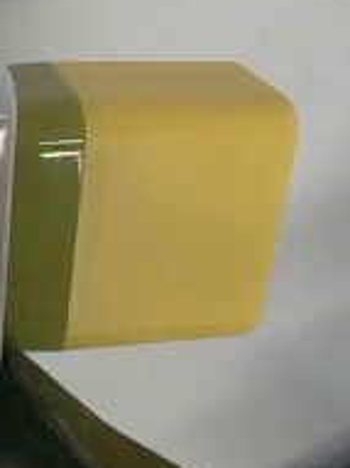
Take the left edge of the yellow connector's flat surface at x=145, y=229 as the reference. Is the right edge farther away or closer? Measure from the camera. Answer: Farther away.
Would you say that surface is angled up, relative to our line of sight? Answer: No.
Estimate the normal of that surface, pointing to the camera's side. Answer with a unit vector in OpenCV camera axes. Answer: x=0.41, y=0.45, z=-0.80
